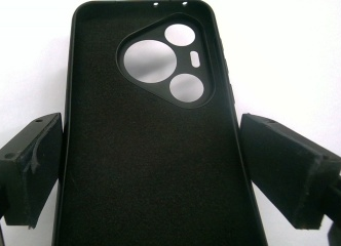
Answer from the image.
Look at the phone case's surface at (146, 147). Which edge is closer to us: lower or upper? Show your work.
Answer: Normal (right, down, forward): x=0.17, y=-0.39, z=-0.91
Result: the lower edge
